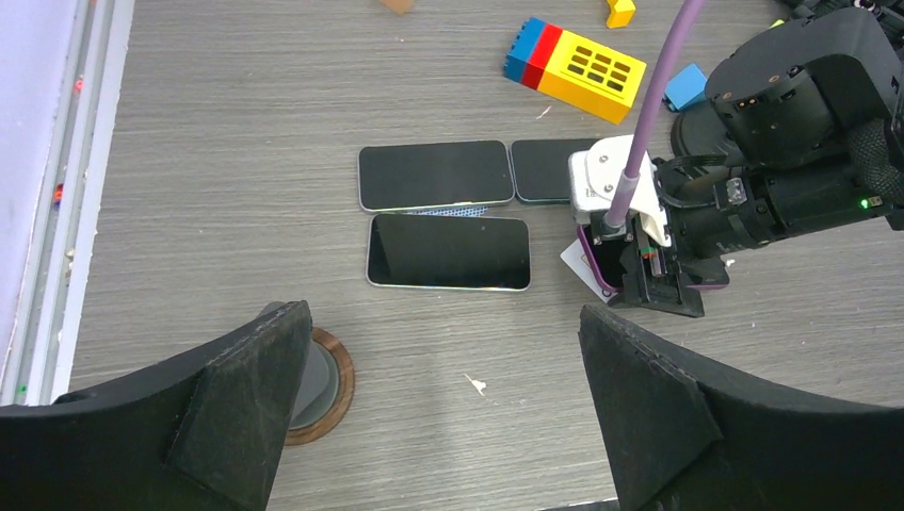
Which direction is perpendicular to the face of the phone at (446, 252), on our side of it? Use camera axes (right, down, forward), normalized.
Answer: (0.07, -0.32, -0.94)
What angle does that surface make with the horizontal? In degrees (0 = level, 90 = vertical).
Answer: 2 deg
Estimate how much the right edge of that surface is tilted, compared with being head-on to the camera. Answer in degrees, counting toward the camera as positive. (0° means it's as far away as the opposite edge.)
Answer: -4
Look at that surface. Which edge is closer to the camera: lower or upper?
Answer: The lower edge
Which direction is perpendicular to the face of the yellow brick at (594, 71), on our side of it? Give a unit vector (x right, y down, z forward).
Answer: (0.09, -0.33, -0.94)
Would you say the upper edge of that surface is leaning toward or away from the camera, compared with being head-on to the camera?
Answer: Away from the camera
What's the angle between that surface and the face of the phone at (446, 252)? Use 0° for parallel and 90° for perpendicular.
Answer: 1 deg
